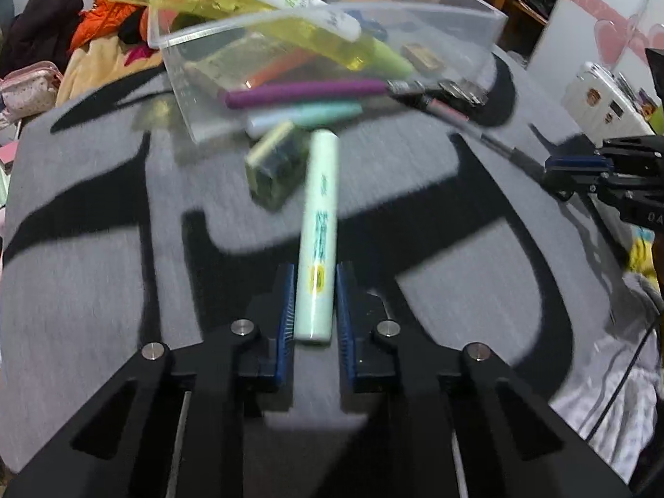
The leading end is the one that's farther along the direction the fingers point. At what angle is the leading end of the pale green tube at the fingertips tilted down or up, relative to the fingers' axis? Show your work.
Ends: upper (x=324, y=129); lower (x=312, y=341)
Axis, lower to upper (right, down, forward): x=0.03, y=-0.92, z=0.38
Fingers: x=-0.06, y=-0.43, z=0.90
Result: 42 deg up
